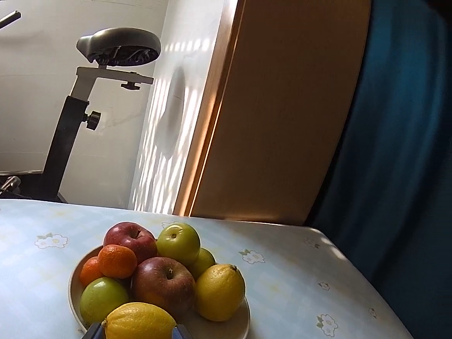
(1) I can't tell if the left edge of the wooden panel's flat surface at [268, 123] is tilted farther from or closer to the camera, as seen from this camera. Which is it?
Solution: closer to the camera
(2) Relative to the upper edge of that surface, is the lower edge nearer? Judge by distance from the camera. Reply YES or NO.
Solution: NO
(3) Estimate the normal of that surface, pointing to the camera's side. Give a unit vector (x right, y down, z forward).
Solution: x=0.38, y=0.38, z=-0.84
